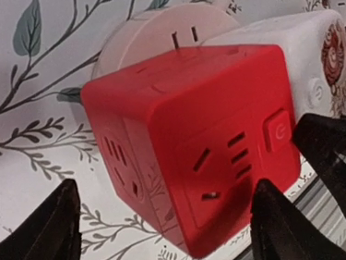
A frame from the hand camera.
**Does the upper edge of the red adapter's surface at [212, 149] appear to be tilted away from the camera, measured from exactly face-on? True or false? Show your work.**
Normal (right, down, forward): [0.52, 0.20, -0.83]
Result: false

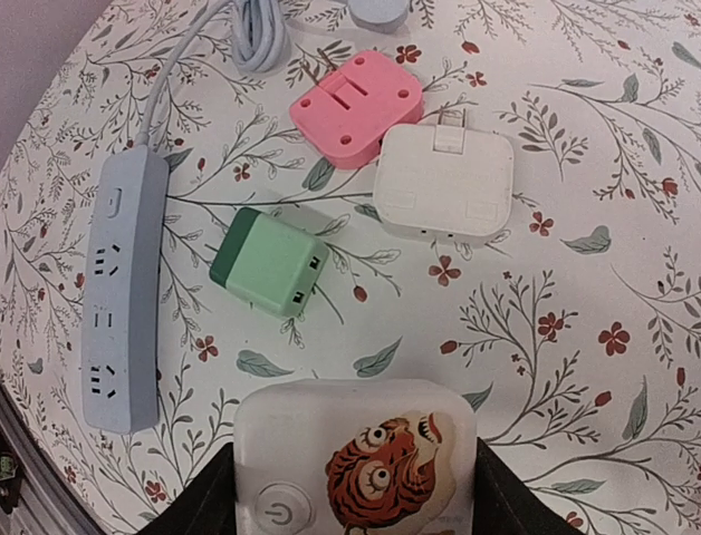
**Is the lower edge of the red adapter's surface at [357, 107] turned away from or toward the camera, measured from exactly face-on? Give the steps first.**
Normal (right, down, forward): [-0.22, -0.19, -0.96]
Result: toward the camera

